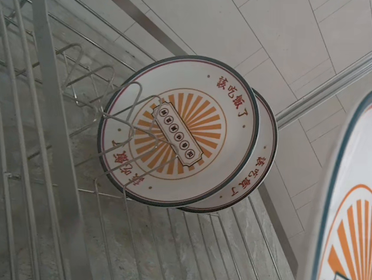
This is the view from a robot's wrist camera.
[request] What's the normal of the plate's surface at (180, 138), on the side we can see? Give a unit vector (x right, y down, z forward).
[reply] [-0.30, -0.47, -0.83]
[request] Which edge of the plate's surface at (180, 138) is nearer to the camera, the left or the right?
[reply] the right edge
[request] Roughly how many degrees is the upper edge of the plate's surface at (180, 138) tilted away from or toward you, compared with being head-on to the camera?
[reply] 30 degrees away from me
